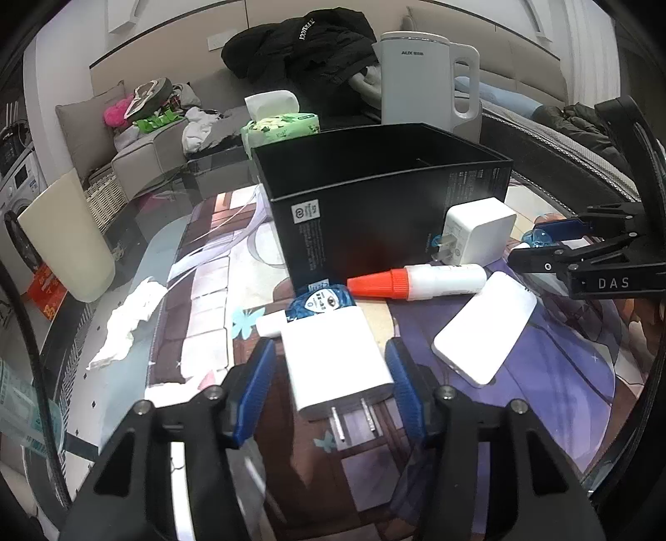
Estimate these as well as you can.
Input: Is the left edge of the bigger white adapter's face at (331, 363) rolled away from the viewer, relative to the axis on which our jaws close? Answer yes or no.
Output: Yes
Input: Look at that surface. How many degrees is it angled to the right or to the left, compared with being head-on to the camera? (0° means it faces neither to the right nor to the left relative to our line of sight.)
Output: Left by 11 deg
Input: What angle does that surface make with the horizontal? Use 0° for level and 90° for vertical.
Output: 6 deg
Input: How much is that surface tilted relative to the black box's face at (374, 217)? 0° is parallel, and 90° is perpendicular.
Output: 85 deg
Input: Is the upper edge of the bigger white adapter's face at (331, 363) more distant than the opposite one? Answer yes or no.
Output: Yes
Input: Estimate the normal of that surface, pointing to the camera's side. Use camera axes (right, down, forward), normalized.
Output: (-0.16, -0.77, -0.62)
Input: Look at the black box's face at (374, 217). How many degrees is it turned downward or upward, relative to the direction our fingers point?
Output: Down by 26 deg
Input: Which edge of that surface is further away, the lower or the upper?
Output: Lower
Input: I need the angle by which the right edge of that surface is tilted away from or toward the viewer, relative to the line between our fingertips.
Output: Away by 19 deg
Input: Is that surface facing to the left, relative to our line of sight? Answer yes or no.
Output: No
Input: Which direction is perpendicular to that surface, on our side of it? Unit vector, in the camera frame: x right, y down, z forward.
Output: (0.34, 0.61, -0.71)
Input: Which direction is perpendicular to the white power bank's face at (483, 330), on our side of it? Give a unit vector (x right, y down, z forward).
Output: (-0.08, -0.71, -0.70)
